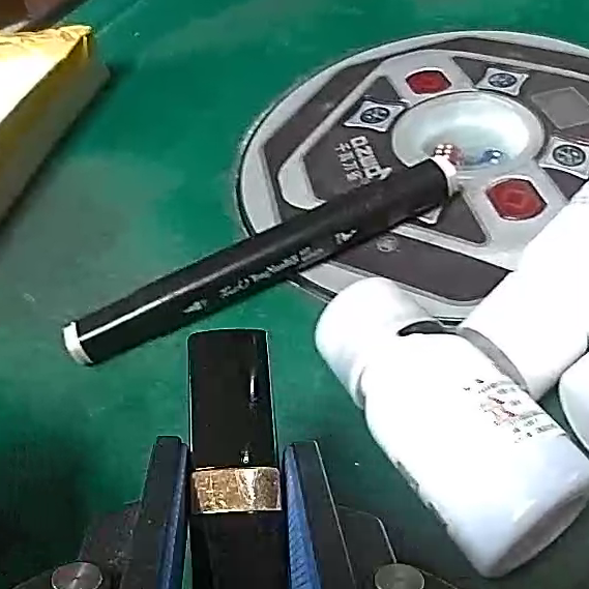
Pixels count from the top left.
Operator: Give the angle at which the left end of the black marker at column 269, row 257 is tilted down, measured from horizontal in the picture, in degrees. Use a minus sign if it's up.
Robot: 25
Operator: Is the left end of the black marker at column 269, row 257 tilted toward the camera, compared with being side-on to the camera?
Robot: Yep.
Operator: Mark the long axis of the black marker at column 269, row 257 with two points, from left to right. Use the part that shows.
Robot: column 68, row 354 and column 471, row 163
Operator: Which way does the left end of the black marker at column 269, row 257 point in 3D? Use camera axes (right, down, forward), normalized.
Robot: [-0.89, 0.43, -0.15]
